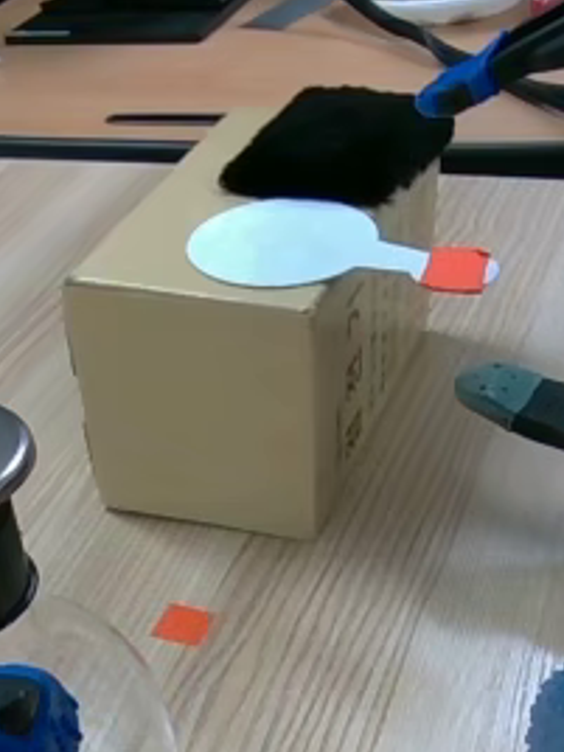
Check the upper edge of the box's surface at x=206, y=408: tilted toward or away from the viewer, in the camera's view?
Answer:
toward the viewer
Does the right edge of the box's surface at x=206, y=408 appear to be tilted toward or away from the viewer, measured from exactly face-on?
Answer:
toward the viewer
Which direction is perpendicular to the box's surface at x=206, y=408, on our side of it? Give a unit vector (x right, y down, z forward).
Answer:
[-0.31, 0.51, -0.80]
